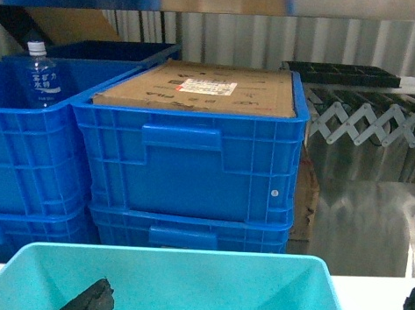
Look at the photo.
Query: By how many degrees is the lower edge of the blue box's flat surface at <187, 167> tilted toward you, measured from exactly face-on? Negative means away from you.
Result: -25
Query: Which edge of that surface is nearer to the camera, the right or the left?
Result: the right edge
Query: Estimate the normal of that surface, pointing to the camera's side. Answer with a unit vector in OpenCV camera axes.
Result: (-0.17, 0.37, -0.91)
